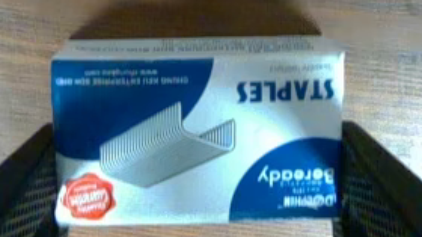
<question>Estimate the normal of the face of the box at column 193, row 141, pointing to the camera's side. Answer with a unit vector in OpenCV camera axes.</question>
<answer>(0.05, 0.33, -0.94)</answer>
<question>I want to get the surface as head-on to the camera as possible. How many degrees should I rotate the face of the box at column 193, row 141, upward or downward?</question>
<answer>turn it upward by 22°</answer>
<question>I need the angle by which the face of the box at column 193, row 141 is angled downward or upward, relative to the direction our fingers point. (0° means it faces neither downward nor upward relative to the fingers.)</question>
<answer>upward by 23°</answer>
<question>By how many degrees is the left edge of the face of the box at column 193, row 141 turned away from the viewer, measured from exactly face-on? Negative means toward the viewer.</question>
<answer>-1</answer>
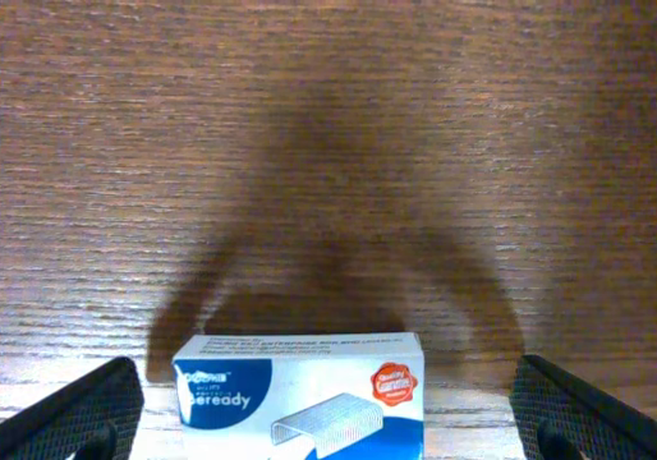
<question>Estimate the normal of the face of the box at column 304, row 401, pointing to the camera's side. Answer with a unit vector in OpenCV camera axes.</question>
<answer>(-0.05, 0.12, -0.99)</answer>
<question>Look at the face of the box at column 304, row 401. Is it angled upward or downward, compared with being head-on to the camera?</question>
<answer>downward</answer>
